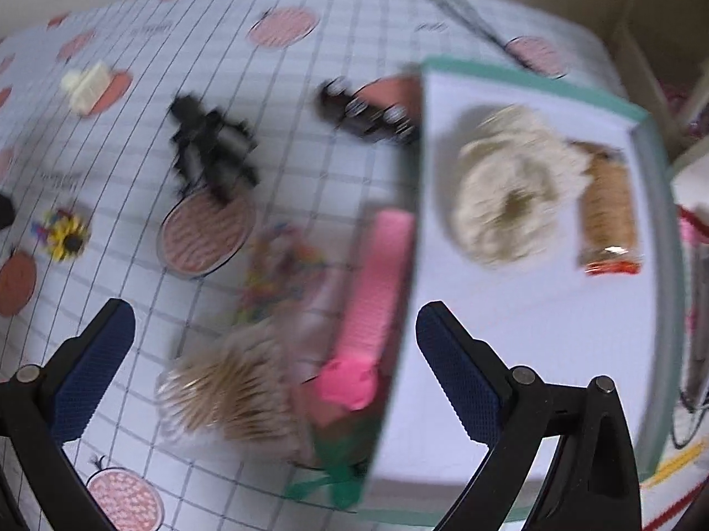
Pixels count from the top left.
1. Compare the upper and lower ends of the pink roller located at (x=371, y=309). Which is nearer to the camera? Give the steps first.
Ends: upper (x=397, y=209); lower (x=338, y=406)
Axis, lower to upper (right, down, forward): (0.26, -0.91, 0.31)
Result: Lower.
